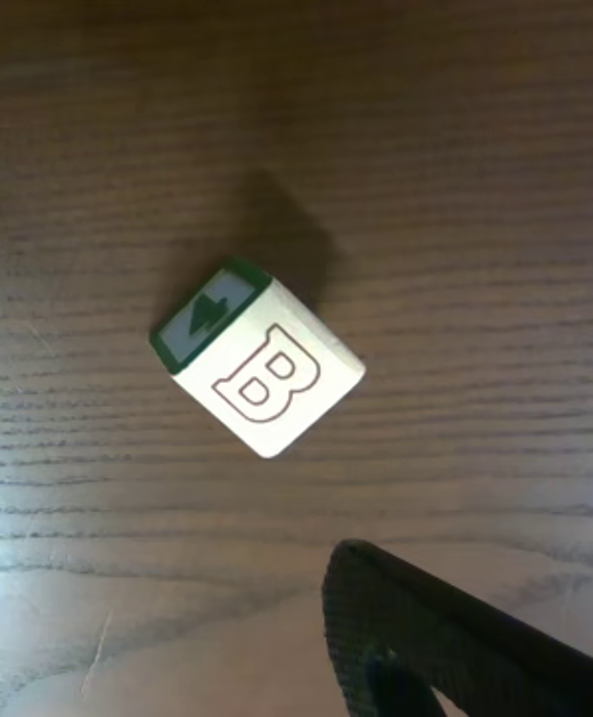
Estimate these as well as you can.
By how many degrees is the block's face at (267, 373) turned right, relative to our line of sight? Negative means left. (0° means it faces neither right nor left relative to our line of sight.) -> 21
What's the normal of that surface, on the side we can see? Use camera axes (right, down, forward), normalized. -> [0.36, 0.33, -0.87]
